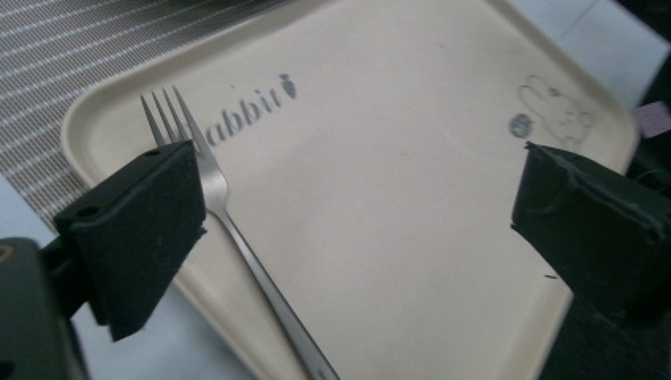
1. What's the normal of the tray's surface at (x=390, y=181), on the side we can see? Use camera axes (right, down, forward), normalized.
(0.29, -0.41, -0.87)
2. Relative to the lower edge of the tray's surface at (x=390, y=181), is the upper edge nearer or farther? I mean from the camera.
Farther.
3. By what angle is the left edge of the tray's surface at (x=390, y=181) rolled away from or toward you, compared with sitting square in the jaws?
17 degrees toward.
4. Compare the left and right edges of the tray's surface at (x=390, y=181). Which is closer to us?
Left.
